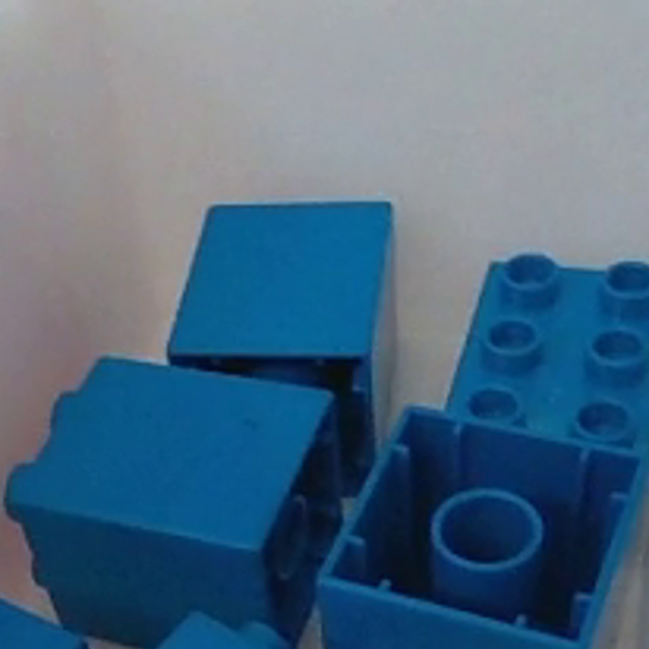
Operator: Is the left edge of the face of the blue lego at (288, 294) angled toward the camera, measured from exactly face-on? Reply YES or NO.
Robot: NO
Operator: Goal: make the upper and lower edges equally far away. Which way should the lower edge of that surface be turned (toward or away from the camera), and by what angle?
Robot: turn it 52 degrees away from the camera
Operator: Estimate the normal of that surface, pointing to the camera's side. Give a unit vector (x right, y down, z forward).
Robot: [-0.08, -0.77, -0.63]
